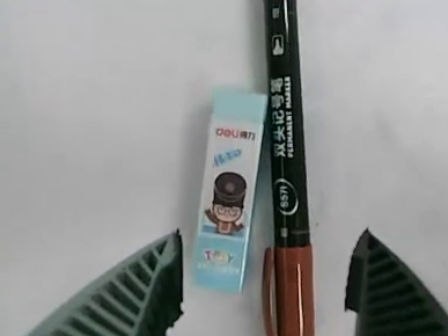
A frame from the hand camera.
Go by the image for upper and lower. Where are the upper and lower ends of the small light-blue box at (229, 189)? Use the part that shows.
(243, 92) and (214, 289)

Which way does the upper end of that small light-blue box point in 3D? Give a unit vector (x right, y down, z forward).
(0.14, -0.99, -0.05)

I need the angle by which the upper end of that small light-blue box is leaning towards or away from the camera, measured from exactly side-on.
5 deg towards

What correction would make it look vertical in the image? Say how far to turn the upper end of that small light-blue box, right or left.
Turn it 8 deg left

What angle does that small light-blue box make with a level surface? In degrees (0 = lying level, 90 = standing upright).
1 deg

